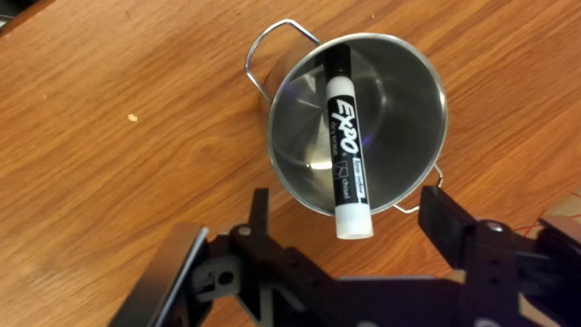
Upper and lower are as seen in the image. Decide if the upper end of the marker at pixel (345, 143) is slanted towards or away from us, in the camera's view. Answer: away from us
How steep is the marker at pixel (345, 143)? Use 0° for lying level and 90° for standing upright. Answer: 38 degrees
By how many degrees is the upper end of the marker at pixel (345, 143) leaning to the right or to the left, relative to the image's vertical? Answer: to the left by 5 degrees
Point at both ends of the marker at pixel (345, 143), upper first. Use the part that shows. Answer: (336, 44) and (353, 239)
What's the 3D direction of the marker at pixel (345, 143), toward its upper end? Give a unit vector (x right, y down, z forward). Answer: (-0.04, -0.95, 0.30)
